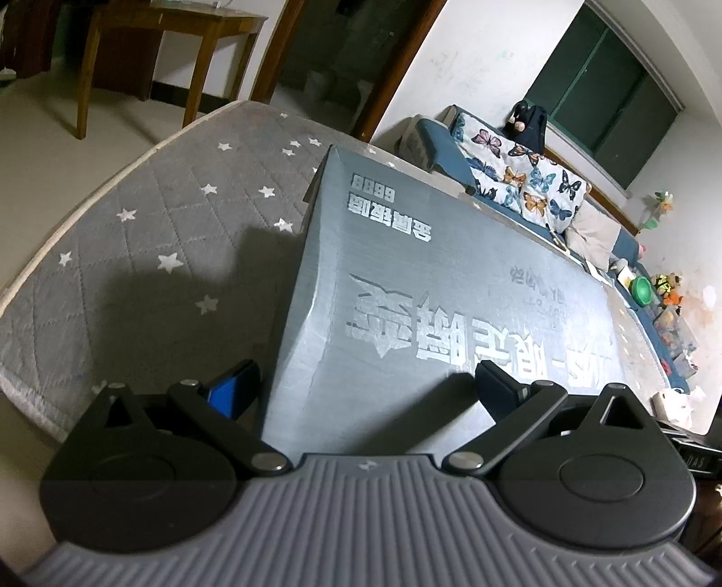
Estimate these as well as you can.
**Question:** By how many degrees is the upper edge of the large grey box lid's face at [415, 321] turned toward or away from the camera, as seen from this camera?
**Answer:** 22° away

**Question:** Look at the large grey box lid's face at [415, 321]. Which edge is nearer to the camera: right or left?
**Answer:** left

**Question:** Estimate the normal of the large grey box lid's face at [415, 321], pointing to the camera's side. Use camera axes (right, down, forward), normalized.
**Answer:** [0.40, -0.38, -0.83]

